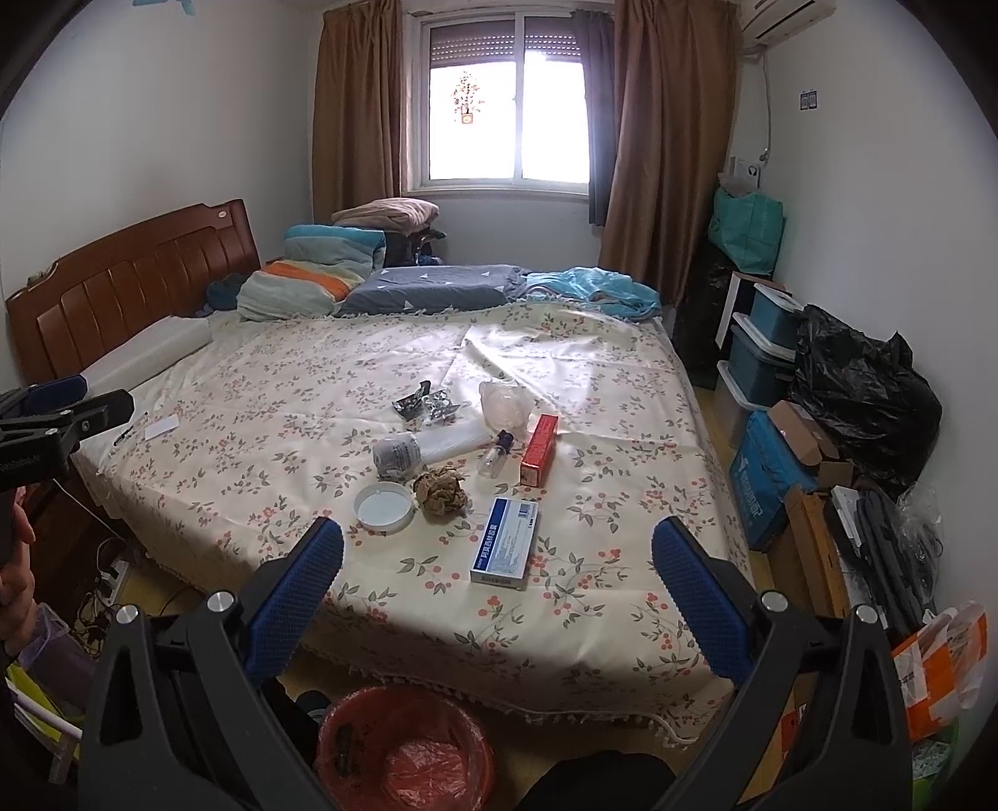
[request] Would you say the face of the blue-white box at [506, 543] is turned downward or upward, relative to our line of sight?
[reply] Up.
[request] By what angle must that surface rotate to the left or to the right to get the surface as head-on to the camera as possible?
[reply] Turn it 1 degree right.
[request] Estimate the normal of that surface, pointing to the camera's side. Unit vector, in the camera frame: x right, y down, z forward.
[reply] [-0.03, -0.84, -0.54]
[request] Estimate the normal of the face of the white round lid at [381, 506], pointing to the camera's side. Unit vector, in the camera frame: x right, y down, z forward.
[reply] [0.00, -0.85, -0.52]
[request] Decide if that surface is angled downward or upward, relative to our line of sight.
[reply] Up.
